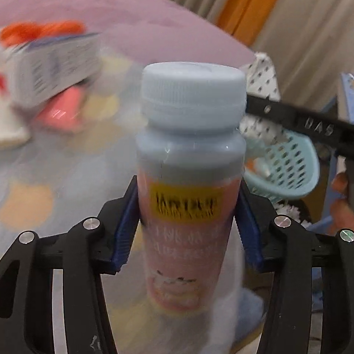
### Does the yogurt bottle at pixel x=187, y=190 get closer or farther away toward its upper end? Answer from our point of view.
closer

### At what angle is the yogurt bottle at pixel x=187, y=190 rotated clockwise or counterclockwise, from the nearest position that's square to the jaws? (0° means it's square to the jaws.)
3 degrees clockwise

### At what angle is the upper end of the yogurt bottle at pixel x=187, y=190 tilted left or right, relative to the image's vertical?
4 degrees right

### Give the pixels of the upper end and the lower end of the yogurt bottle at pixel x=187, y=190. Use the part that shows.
x=195, y=63 and x=179, y=314

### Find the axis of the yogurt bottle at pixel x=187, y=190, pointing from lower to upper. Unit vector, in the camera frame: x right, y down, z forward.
[0.03, -0.87, -0.49]

